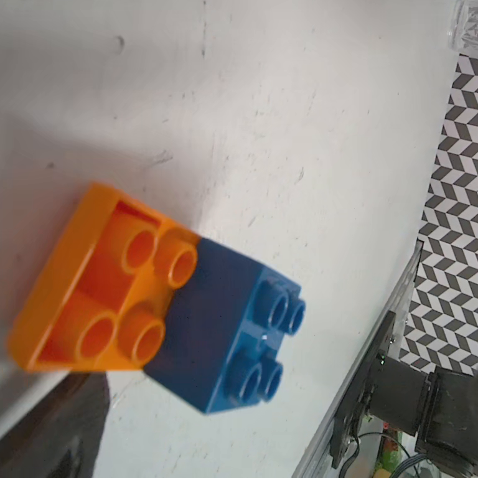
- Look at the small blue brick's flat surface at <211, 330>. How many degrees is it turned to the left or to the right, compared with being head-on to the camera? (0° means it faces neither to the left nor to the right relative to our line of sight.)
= 17° left
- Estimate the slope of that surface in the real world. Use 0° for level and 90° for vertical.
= 78°
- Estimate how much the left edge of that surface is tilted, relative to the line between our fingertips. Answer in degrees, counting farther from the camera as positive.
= 10
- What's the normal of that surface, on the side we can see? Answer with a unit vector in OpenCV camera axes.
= (-0.23, -0.12, -0.97)
